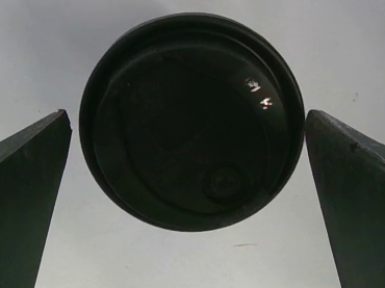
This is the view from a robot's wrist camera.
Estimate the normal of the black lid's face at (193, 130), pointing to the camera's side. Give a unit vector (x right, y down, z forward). [-0.01, 0.38, -0.93]
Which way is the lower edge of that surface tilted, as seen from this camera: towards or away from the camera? away
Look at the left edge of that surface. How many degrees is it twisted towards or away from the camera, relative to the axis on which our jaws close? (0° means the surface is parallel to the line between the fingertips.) away by 1°
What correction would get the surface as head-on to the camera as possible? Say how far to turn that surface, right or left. 0°
